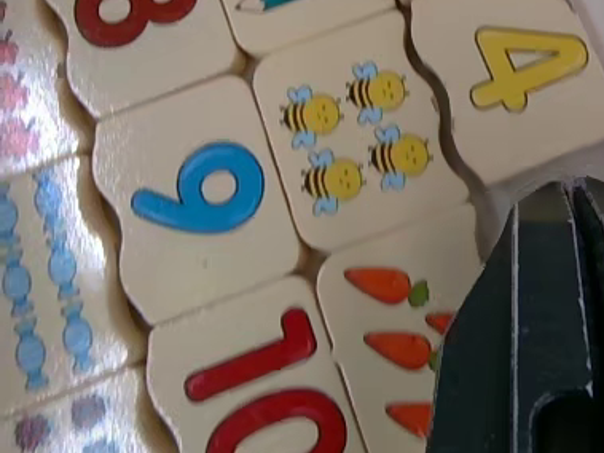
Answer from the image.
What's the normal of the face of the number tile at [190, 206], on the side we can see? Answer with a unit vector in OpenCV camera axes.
[-0.31, -0.09, -0.94]
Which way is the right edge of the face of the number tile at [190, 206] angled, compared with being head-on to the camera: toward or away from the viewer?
toward
